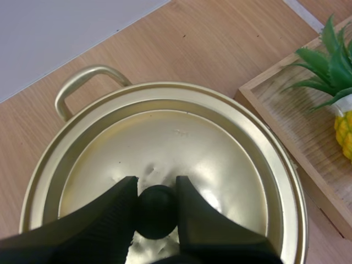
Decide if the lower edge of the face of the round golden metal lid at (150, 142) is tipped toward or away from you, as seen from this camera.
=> Toward.
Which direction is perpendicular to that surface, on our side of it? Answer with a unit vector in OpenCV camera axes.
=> x=-0.06, y=-0.21, z=-0.98
